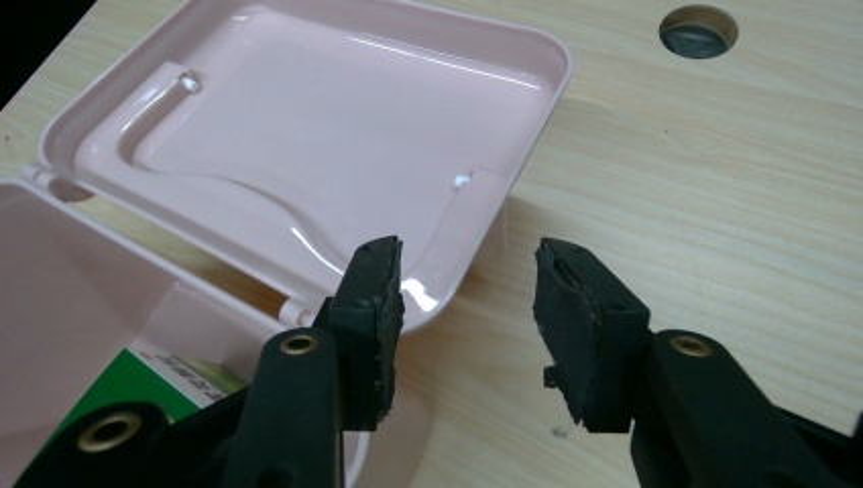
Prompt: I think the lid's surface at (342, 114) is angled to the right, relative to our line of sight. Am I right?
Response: no

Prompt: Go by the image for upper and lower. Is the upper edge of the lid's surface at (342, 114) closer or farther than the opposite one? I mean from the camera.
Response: farther

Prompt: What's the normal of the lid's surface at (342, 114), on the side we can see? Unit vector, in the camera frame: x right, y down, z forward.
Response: x=-0.12, y=-0.44, z=-0.89

